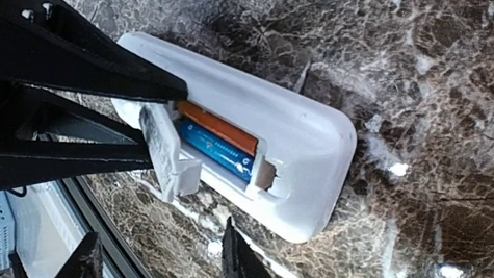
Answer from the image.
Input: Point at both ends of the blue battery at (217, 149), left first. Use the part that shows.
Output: (180, 125) and (254, 172)
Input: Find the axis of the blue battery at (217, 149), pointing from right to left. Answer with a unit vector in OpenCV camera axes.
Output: x=-0.75, y=-0.42, z=0.52
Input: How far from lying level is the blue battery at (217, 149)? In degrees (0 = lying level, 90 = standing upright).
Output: 0 degrees
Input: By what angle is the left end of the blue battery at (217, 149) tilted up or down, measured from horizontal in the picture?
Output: up by 32 degrees
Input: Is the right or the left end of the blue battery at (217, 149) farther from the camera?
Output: left
